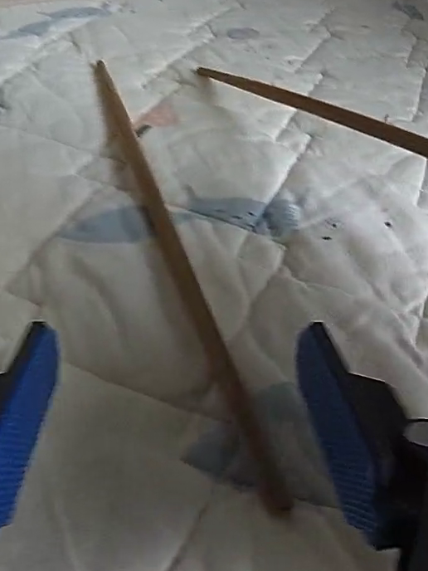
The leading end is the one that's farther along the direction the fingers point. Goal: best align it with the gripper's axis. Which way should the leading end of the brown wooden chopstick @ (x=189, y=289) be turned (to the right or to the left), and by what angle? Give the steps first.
Ends: upper (x=95, y=63); lower (x=286, y=511)
Axis, lower to upper (right, down, forward): x=-0.35, y=-0.76, z=0.54
Fingers: x=-0.08, y=-0.42, z=0.91
Result: Turn it 20° right.
